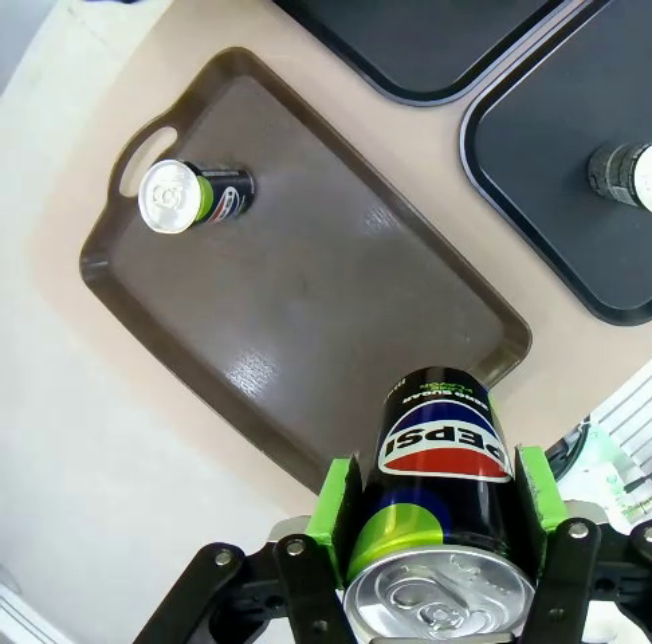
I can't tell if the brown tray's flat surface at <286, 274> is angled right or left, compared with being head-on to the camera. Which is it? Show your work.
Normal (right, down, forward): x=-0.20, y=0.34, z=-0.92
Result: left
